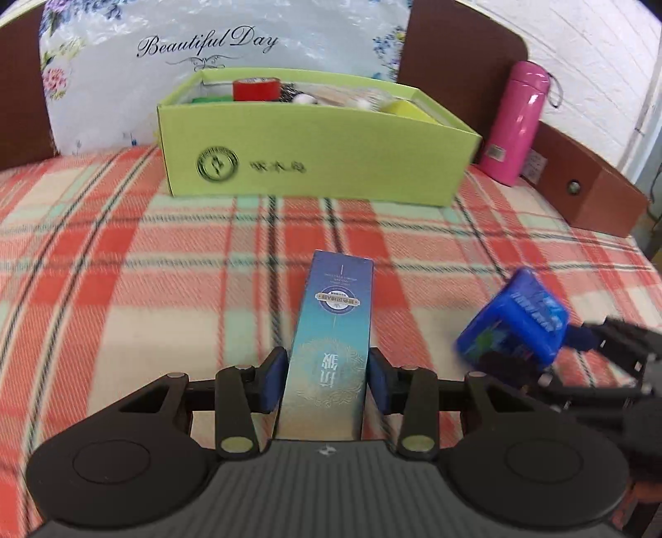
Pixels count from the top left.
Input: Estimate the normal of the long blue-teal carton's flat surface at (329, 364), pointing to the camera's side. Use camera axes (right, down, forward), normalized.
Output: x=0.08, y=-0.70, z=-0.71
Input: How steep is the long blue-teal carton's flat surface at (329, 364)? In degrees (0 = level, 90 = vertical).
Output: 5°
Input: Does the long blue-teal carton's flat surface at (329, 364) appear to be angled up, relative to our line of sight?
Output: yep
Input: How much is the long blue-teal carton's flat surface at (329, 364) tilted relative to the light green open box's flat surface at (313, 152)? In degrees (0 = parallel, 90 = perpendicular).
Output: 86°
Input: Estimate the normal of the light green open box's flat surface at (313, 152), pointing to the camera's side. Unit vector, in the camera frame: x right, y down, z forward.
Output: x=0.15, y=0.76, z=-0.63
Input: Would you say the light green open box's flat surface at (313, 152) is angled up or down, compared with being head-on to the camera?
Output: down
